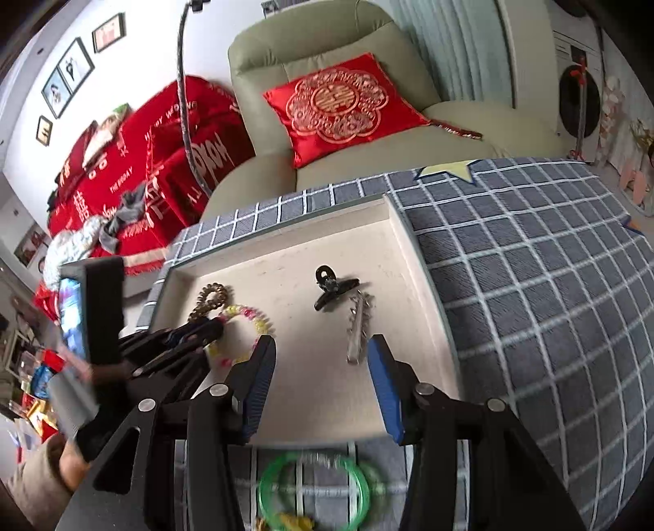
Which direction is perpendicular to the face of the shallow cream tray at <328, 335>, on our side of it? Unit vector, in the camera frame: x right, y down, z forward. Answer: [-0.29, -0.62, -0.73]
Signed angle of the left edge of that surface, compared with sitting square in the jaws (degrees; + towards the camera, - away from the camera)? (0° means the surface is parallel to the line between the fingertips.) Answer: -18
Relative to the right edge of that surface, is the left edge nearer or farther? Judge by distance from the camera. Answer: farther
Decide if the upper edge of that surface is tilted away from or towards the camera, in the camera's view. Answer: away
